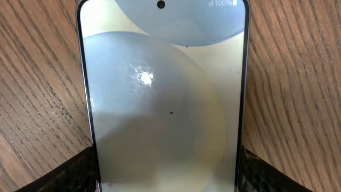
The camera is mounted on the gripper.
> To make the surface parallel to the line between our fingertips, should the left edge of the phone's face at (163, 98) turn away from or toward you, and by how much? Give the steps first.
Normal (right, down, forward): (-0.02, 0.20, -0.98)
Line between the fingertips: (1.00, 0.01, 0.00)
Result: Turn it 1 degree toward me
